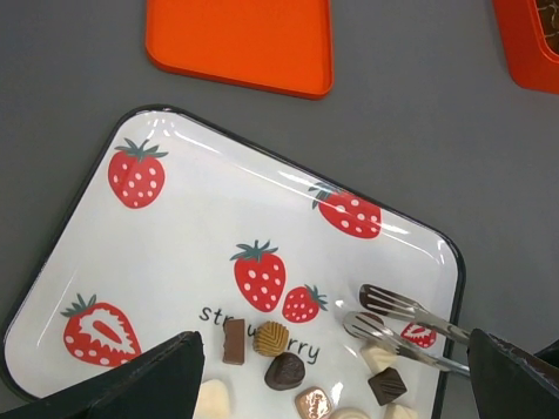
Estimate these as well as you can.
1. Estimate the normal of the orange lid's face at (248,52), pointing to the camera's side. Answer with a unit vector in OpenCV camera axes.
x=0.25, y=-0.40, z=-0.88
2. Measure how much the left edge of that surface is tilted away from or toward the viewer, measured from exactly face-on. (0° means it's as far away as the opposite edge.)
16° toward the viewer
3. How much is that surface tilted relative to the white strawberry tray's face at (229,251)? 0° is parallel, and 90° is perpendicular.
0°
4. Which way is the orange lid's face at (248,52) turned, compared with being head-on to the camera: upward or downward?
Upward
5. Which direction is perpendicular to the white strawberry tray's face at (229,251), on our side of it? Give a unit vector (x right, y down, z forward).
x=0.25, y=-0.39, z=-0.88
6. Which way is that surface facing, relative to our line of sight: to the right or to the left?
To the right
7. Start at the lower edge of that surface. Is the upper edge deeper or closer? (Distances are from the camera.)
Deeper
